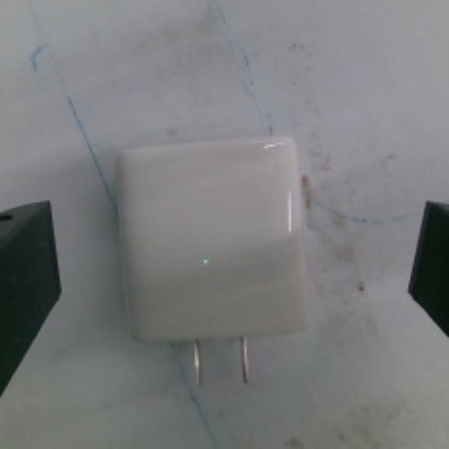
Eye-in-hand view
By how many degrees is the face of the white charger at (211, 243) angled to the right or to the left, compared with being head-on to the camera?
2 degrees left
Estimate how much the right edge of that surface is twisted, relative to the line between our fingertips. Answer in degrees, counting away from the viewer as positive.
-4
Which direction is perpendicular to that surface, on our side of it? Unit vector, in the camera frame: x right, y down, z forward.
[0.00, -0.02, -1.00]
